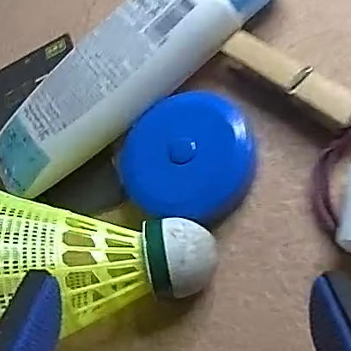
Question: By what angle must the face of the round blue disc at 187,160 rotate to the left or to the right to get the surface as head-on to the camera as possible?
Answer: turn it right by 19 degrees

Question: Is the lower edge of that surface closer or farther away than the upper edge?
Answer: closer

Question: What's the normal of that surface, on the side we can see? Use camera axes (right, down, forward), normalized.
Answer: (-0.32, -0.31, -0.90)

